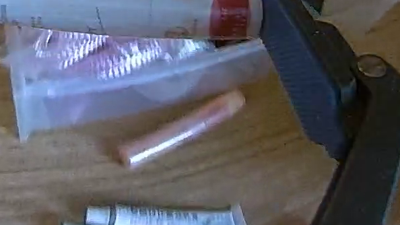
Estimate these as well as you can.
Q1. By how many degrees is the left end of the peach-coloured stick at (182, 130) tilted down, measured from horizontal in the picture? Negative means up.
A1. 28

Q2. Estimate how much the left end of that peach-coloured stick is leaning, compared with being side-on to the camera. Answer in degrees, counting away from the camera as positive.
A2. -24

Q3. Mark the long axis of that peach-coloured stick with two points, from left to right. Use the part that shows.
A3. (119, 161) and (243, 95)

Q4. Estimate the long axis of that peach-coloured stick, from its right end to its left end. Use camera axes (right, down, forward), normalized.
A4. (-0.77, 0.44, -0.45)

